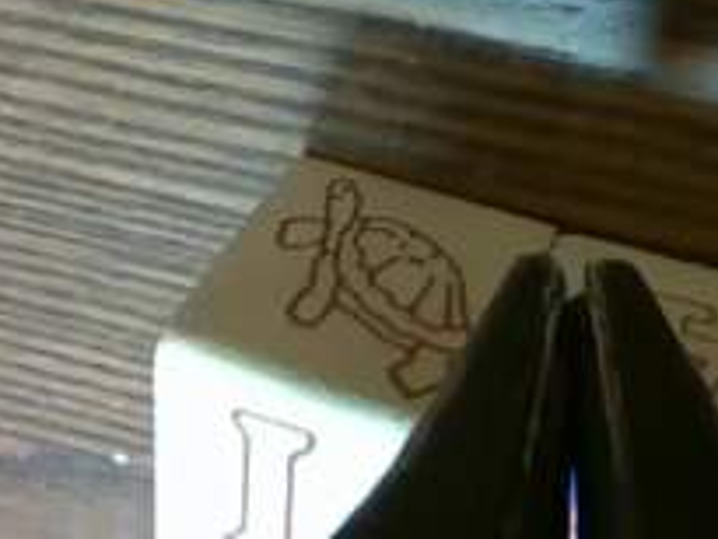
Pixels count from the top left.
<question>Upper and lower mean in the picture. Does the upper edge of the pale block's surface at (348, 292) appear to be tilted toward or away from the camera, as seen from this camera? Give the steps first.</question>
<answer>Normal (right, down, forward): x=0.05, y=-0.72, z=-0.69
Result: away from the camera</answer>
